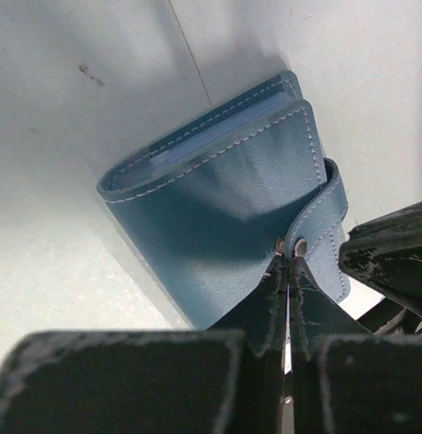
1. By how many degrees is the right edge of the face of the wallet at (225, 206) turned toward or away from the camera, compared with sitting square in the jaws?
30 deg away from the camera
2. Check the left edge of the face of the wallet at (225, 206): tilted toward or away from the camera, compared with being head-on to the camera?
toward the camera
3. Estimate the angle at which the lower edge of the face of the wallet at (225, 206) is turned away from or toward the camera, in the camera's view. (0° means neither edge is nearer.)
27 deg away from the camera
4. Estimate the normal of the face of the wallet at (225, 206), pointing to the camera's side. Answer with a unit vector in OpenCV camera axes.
(0.33, 0.45, -0.83)
